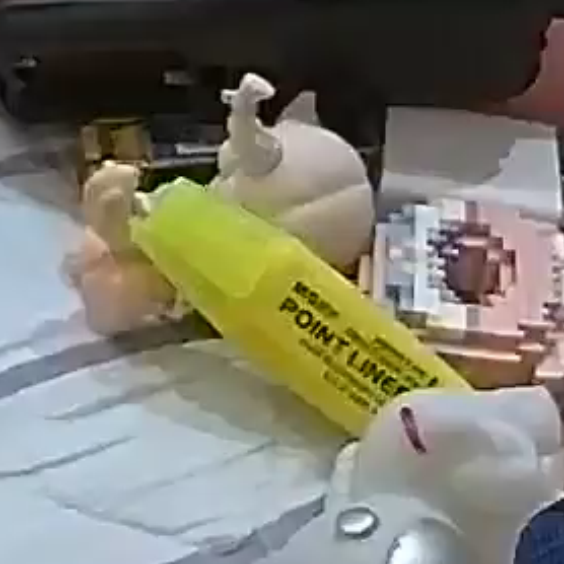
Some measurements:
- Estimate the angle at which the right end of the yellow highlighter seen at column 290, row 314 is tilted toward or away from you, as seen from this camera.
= 2 deg away
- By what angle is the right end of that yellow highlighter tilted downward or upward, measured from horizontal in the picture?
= 38 deg down
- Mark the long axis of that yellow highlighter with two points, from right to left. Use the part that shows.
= column 435, row 428 and column 144, row 200
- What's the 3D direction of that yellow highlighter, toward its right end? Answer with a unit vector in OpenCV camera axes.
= x=0.79, y=0.61, z=0.02
